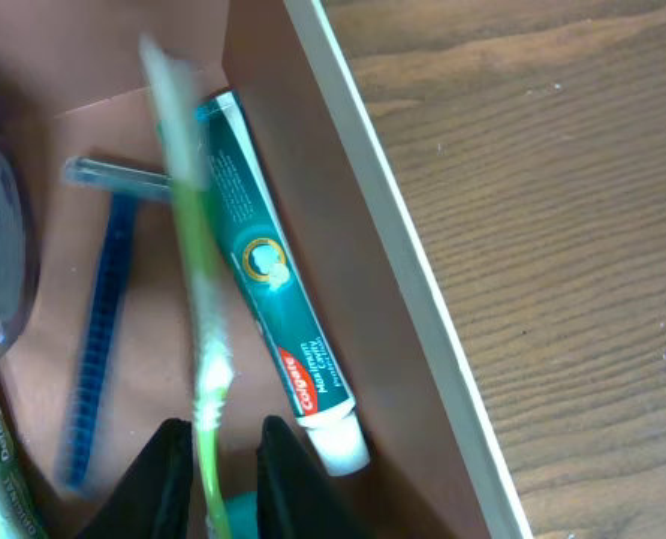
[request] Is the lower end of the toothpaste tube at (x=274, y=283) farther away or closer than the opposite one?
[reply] Closer
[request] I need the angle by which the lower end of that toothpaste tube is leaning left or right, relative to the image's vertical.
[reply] 21° right
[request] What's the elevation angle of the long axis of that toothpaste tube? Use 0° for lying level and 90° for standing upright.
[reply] 6°
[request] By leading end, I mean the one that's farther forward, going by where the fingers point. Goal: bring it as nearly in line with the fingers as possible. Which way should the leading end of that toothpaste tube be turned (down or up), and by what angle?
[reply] Turn it 51° down
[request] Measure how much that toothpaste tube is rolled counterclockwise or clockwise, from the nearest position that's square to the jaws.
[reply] 25° counterclockwise
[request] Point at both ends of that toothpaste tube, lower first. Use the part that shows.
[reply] (x=346, y=474) and (x=204, y=101)
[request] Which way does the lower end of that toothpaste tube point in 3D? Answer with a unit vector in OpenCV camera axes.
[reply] [0.37, 0.92, -0.12]
